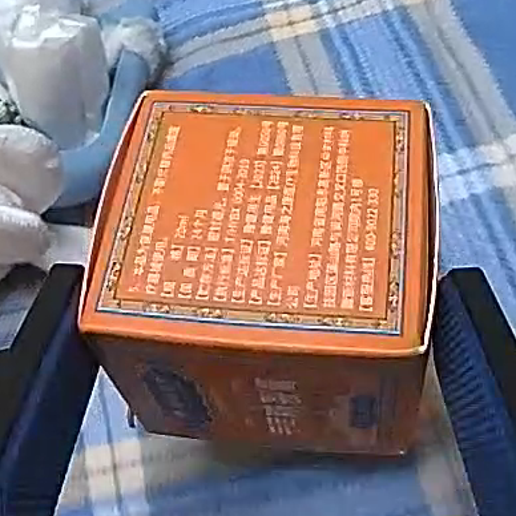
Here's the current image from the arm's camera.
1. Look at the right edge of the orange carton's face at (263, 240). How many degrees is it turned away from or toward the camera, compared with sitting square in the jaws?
6° toward.
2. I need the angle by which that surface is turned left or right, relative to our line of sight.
7° left.
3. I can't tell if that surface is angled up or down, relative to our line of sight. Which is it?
Up.
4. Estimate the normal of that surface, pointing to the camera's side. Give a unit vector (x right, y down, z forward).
x=-0.12, y=-0.44, z=-0.89
